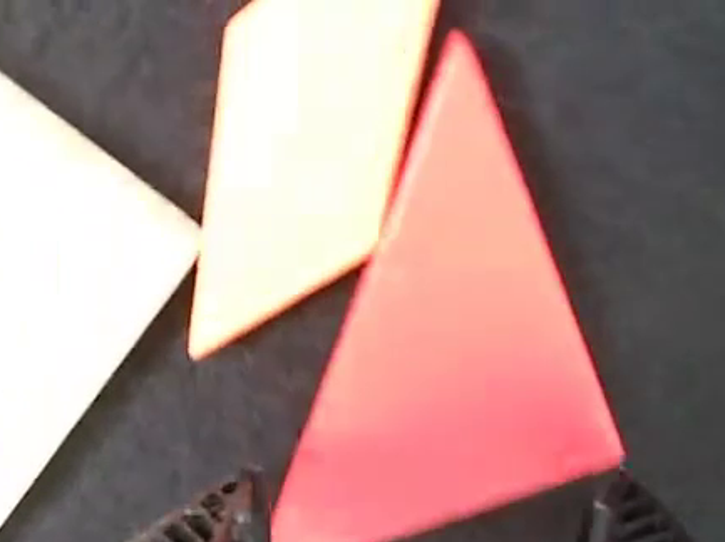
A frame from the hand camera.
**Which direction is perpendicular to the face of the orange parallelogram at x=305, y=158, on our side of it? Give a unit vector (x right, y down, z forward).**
[-0.01, 0.33, -0.94]

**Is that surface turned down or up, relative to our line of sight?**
down

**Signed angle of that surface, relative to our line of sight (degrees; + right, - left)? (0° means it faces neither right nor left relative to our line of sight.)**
-4

